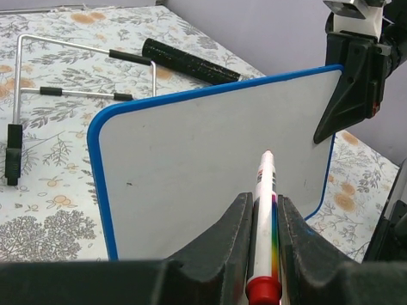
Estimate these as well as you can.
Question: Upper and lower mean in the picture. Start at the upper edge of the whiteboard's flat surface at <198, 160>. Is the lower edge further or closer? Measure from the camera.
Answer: Further

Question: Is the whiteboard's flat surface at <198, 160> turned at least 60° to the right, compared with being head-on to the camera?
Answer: No

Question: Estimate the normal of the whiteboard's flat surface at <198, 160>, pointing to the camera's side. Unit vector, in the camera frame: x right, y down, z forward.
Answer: (0.61, 0.34, -0.72)

